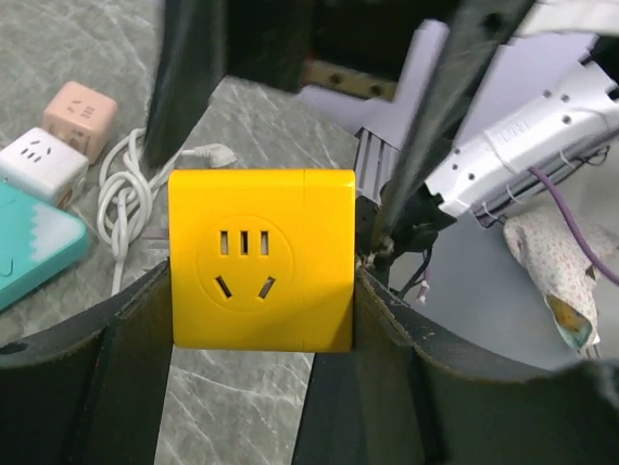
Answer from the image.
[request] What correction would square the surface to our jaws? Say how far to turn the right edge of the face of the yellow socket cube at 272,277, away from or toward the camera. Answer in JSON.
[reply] {"turn": "away", "degrees": 3}
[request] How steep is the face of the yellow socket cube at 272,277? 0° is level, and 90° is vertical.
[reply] 53 deg
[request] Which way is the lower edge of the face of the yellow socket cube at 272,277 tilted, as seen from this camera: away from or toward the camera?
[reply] Away
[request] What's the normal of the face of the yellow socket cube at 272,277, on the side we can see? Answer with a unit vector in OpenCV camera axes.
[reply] (0.00, 0.13, -0.99)
